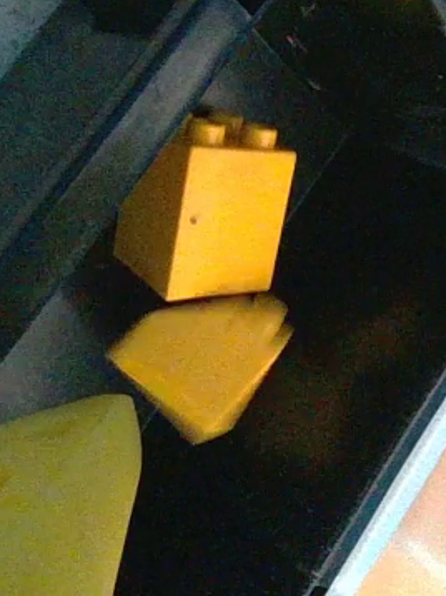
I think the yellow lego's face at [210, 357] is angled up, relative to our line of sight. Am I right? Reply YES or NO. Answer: YES
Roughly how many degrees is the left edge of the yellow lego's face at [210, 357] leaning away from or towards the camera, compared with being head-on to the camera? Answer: Towards by 7 degrees
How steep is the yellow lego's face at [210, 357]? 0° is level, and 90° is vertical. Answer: 57 degrees
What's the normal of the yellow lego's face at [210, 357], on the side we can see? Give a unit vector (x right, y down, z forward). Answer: x=0.12, y=-0.43, z=-0.90
